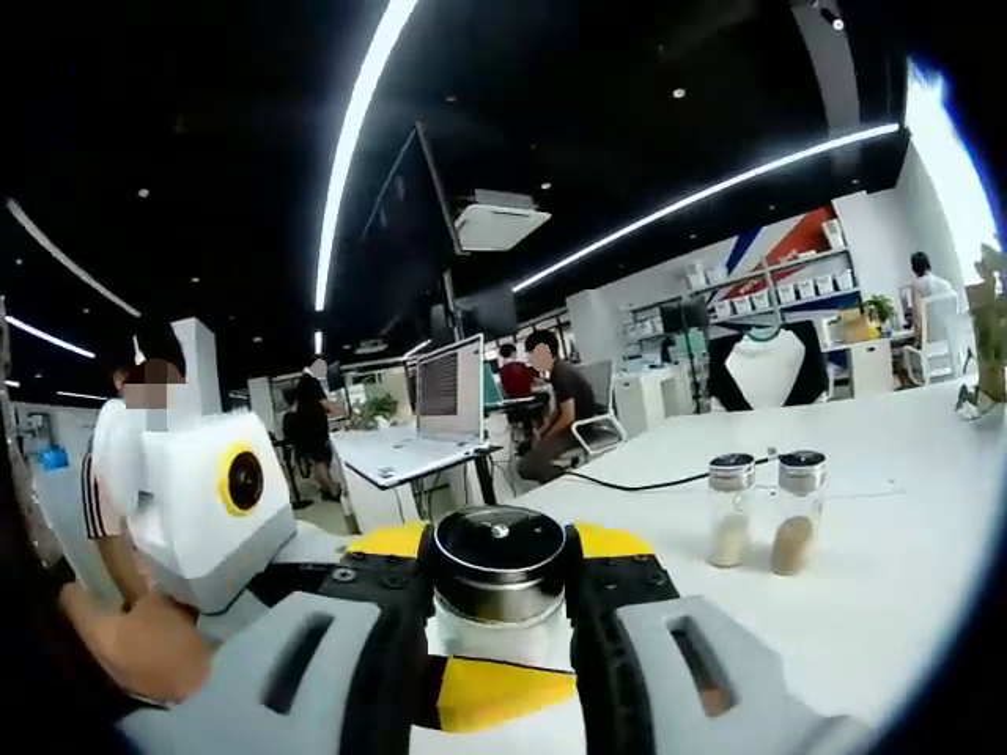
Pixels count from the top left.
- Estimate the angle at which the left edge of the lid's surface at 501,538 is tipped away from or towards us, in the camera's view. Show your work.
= Normal (right, down, forward): [0.07, -0.97, -0.21]
Result: towards by 6°
